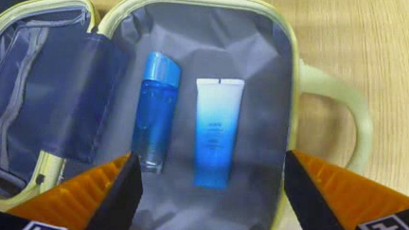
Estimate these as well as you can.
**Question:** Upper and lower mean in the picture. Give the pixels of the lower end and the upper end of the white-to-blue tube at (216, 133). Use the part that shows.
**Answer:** (209, 188) and (223, 77)

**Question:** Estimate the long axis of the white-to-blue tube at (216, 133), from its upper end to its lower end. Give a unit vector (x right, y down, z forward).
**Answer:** (-0.11, 0.96, -0.27)

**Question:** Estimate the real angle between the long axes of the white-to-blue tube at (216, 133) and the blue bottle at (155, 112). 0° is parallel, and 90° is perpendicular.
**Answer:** 4 degrees.

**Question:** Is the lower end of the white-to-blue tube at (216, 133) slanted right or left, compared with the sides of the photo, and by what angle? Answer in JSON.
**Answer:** {"direction": "left", "degrees": 7}

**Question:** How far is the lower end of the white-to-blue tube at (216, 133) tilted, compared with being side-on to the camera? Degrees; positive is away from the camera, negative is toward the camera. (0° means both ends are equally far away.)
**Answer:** -13

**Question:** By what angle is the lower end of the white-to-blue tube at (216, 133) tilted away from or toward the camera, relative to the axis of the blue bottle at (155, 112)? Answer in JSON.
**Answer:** {"direction": "toward", "degrees": 4}

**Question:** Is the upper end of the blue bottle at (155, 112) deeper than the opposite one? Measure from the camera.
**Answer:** Yes.

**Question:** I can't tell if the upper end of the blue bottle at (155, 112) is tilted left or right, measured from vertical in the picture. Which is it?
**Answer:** Right.

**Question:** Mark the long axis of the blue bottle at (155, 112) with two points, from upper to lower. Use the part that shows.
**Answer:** (165, 53) and (146, 171)

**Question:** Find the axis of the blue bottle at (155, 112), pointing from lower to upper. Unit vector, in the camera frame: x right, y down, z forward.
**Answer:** (0.09, -0.98, 0.20)

